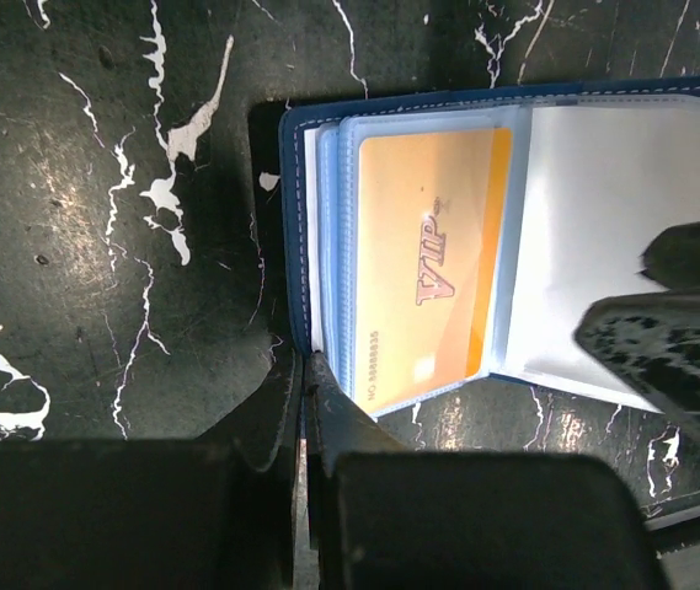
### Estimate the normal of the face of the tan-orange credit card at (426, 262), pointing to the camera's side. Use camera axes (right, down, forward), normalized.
(0.55, 0.31, -0.77)

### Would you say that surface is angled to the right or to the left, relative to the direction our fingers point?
Right

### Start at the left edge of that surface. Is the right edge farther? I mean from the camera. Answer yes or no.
Yes

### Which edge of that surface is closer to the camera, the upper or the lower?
Upper

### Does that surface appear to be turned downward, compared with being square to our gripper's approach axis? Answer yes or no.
No

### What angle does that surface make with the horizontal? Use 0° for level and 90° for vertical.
16°

